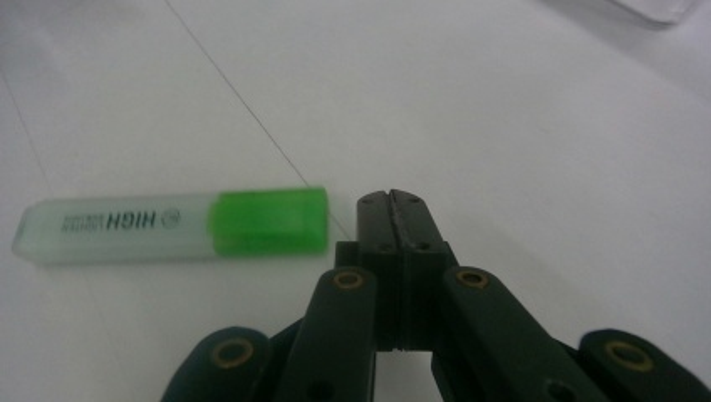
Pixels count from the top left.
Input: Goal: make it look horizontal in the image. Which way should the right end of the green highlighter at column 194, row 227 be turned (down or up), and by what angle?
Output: turn it down by 2°
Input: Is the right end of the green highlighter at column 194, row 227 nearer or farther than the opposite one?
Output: nearer
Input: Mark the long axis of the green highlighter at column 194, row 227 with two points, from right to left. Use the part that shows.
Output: column 327, row 221 and column 14, row 234
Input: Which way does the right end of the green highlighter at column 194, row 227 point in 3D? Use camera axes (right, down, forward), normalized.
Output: [0.99, -0.05, -0.09]
